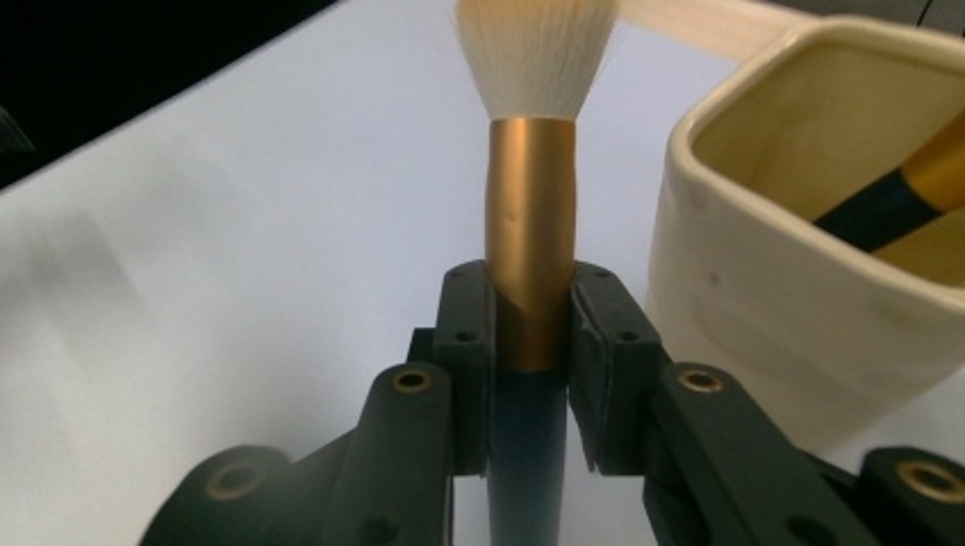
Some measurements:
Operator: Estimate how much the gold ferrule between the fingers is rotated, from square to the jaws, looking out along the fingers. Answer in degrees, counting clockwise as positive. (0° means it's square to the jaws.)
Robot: 0
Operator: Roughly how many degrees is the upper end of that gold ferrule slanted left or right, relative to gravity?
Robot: 15 degrees right
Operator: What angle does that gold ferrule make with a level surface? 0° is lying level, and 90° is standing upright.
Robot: 51 degrees
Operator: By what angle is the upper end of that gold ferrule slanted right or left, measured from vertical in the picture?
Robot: 2 degrees right
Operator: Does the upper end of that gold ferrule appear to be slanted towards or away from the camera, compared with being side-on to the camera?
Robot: Towards the camera
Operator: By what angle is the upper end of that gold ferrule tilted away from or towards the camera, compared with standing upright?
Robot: 38 degrees away from the camera
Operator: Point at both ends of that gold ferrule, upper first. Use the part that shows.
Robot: column 538, row 119 and column 530, row 369
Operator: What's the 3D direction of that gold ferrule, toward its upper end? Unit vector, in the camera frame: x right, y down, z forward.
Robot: x=0.00, y=-0.95, z=-0.30
